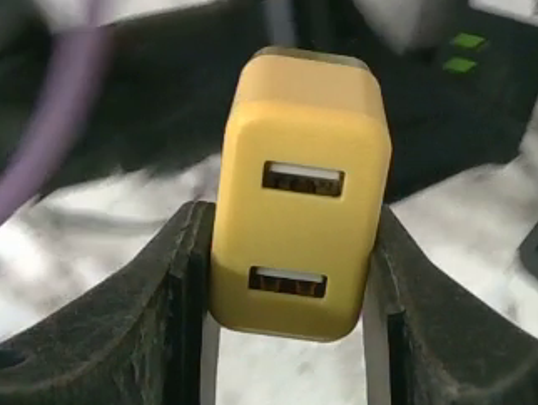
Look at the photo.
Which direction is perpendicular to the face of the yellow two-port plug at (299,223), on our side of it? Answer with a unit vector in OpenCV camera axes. (-0.12, 0.44, -0.89)
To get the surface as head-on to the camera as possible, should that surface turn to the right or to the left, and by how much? turn it 5° to the right
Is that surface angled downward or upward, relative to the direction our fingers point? upward
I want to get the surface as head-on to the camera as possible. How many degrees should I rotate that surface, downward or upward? turn it 28° upward
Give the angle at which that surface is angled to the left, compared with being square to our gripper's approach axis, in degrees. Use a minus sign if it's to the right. 3
